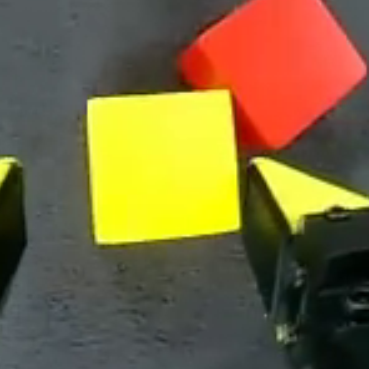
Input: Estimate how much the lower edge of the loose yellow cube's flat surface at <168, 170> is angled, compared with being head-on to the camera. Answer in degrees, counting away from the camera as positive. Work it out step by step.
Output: Normal (right, down, forward): [0.17, 0.05, -0.98]
Result: 1
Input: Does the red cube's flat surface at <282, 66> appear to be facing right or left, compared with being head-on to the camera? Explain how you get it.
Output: Normal (right, down, forward): [0.14, 0.08, -0.99]
Result: Right
